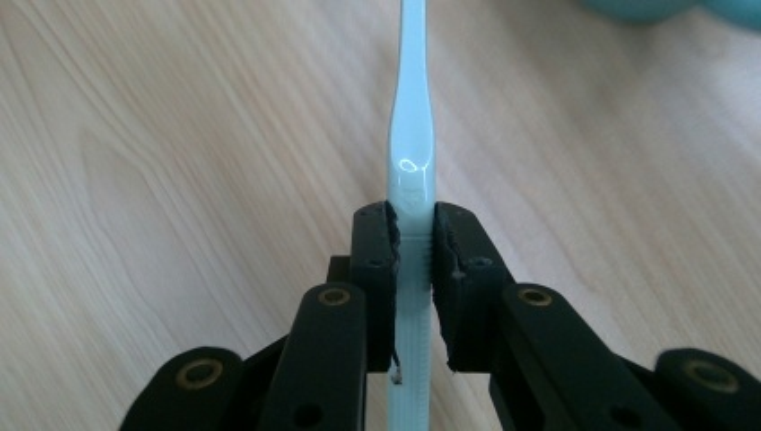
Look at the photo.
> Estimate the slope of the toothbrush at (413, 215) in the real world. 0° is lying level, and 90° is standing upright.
6 degrees
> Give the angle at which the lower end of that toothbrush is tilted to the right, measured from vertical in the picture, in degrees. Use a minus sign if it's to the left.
0
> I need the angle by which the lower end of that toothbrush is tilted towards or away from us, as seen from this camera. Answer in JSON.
{"direction": "away", "degrees": 6}
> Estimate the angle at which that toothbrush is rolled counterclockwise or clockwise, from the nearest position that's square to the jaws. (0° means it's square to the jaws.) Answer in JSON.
{"direction": "CCW", "degrees": 1}
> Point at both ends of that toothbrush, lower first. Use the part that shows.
(414, 430) and (411, 0)
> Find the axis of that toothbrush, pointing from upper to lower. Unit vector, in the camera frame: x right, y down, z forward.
(0.01, 1.00, 0.07)
